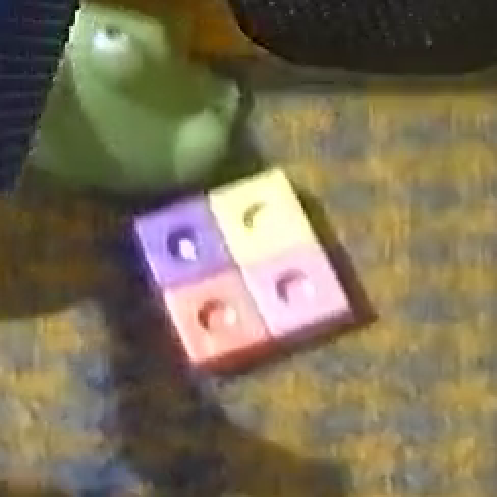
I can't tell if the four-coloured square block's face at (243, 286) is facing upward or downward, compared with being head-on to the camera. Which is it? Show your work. Normal (right, down, forward): [-0.12, -0.19, -0.97]
Result: Up.
